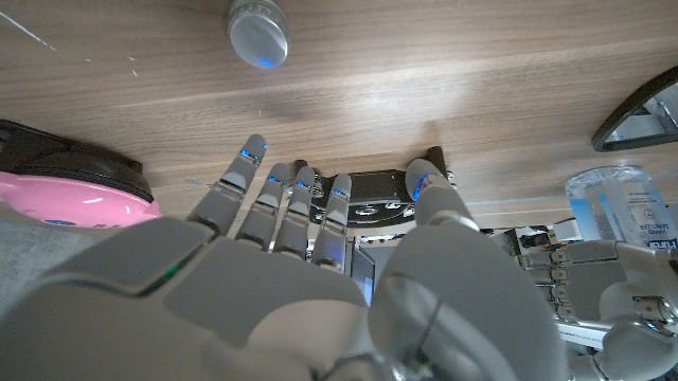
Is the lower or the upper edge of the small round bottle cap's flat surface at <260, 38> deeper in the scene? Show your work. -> Normal (right, down, forward): x=0.05, y=0.88, z=-0.48
Result: The lower edge
